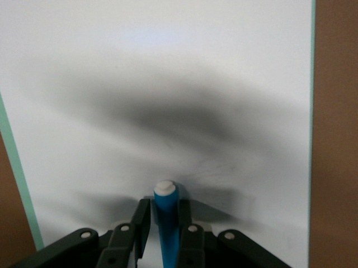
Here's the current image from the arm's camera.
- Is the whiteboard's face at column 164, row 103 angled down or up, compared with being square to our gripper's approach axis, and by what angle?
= 6° down
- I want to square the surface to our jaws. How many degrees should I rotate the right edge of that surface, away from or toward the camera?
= turn it 4° away from the camera
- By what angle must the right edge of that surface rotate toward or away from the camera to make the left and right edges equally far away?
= turn it 8° away from the camera
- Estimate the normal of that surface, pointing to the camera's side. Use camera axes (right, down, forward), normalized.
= x=-0.07, y=0.21, z=-0.97
